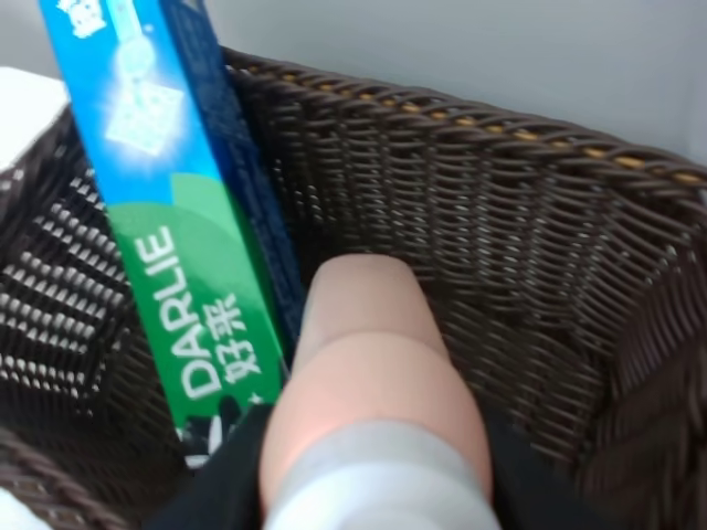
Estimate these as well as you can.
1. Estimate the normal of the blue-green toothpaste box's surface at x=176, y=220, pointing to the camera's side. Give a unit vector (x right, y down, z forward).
[-0.31, 0.03, -0.95]
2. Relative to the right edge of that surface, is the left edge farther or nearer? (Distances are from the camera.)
Farther.
